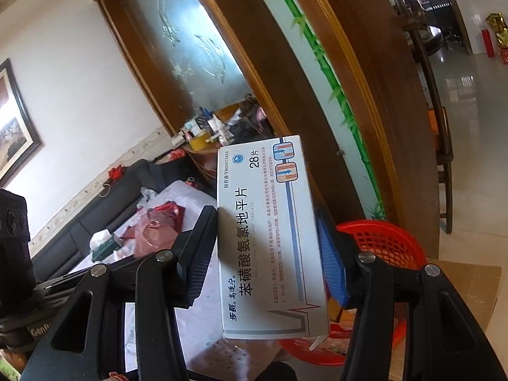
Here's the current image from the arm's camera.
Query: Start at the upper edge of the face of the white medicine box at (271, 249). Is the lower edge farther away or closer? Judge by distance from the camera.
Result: Closer
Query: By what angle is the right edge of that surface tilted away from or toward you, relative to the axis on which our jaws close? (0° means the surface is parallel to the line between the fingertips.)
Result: Toward me by 12 degrees
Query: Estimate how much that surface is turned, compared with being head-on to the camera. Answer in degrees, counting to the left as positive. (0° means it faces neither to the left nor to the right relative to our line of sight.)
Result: 10
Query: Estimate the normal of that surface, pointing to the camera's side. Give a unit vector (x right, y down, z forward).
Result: (-0.24, -0.38, -0.89)
